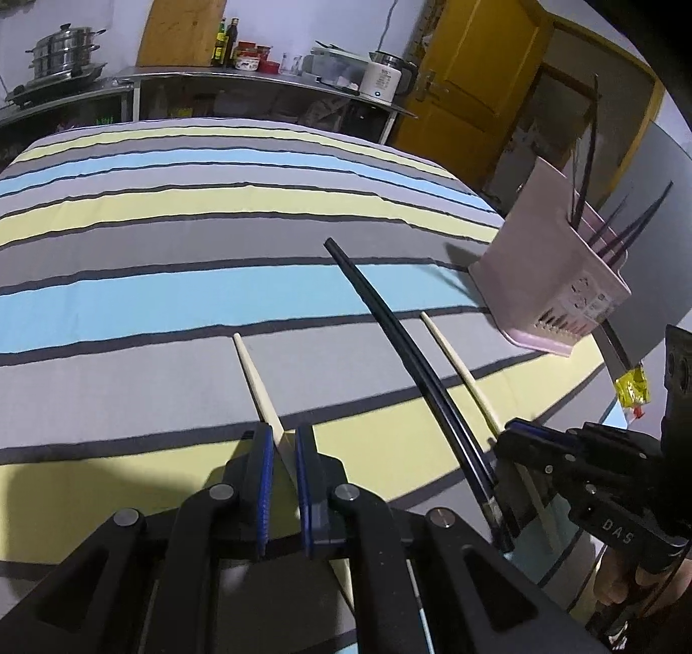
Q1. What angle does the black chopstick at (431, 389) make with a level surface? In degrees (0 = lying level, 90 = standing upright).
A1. 0°

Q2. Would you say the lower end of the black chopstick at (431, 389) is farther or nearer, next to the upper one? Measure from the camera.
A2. nearer

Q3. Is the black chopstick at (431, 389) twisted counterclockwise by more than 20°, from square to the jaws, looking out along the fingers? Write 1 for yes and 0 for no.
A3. 1

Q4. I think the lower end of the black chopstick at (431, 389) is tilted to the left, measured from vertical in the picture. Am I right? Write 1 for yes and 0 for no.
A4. 0

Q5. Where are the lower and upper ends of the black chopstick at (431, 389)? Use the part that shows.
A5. (512, 550) and (326, 239)

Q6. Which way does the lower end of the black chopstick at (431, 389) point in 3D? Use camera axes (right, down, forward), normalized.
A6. (0.49, 0.77, -0.41)

